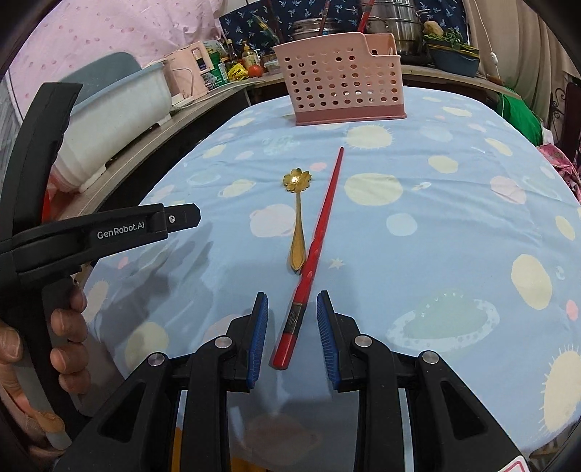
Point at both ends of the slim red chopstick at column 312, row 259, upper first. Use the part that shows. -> column 342, row 147 and column 277, row 370
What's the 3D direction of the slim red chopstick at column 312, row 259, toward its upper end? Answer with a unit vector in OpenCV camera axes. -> x=0.28, y=-0.73, z=0.62
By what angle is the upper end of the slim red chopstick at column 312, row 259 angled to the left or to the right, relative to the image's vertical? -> To the right by 16 degrees
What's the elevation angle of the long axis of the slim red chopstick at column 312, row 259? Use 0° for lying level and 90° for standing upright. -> 1 degree
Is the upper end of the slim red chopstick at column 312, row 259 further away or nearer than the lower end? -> Further away
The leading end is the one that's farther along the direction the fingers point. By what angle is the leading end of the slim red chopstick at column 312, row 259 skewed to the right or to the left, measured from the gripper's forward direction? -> To the right by 20 degrees
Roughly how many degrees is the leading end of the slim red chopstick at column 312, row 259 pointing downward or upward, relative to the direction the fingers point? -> Upward by 37 degrees
